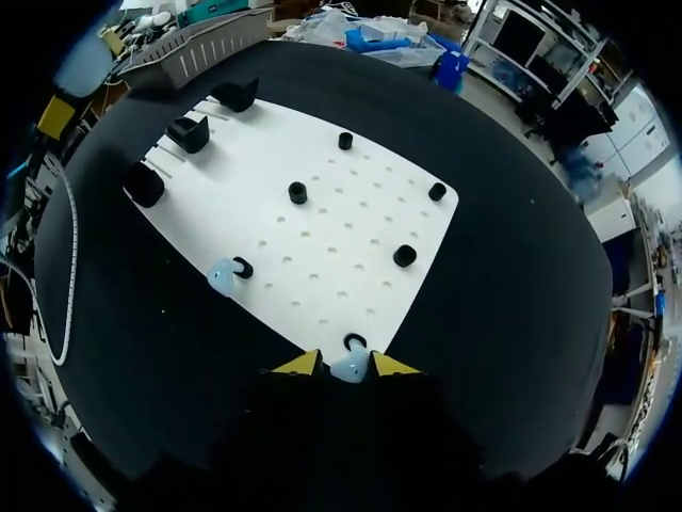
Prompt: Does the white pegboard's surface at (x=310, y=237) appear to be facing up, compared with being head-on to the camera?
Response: yes

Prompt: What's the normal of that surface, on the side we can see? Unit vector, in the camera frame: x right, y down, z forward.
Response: [0.06, -0.28, -0.96]

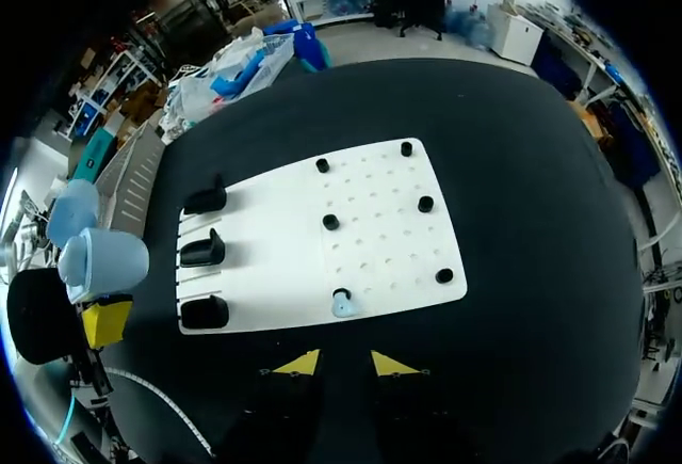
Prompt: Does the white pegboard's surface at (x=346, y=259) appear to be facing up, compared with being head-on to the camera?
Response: yes

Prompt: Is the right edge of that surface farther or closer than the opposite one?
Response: closer

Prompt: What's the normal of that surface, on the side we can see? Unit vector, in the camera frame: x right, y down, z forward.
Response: [-0.20, -0.31, -0.93]

